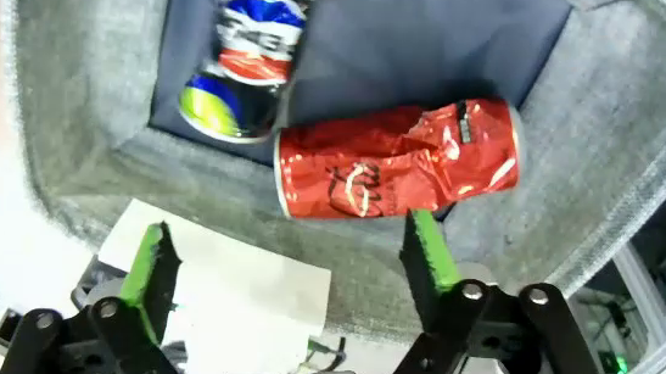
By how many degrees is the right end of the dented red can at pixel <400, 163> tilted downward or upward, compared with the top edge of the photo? 10 degrees upward
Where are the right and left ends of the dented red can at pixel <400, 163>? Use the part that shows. <522, 139> and <276, 184>
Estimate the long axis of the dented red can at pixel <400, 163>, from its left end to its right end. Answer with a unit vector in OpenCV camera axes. [0.98, -0.16, -0.13]
